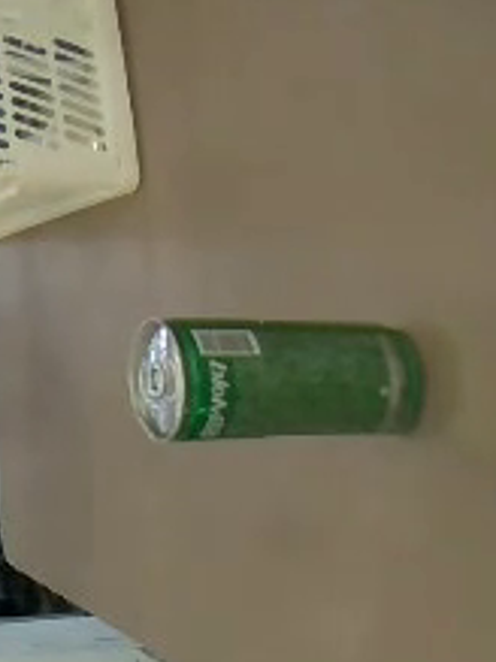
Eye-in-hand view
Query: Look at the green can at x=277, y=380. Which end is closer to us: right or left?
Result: The left end.
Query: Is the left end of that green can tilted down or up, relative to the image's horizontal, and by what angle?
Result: 0°.
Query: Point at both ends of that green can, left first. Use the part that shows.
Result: x=132, y=381 and x=422, y=382
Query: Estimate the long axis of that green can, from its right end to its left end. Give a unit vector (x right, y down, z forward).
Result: [-0.87, 0.01, -0.49]
